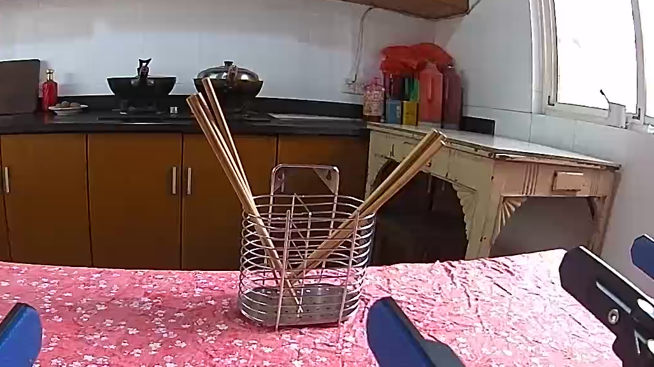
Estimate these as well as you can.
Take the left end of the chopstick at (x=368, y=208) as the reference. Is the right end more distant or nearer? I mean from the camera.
Nearer

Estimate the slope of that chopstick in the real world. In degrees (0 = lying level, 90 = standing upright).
53 degrees

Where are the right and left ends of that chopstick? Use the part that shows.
(x=440, y=132) and (x=292, y=279)

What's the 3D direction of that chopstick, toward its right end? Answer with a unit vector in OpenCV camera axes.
(0.68, -0.70, -0.21)

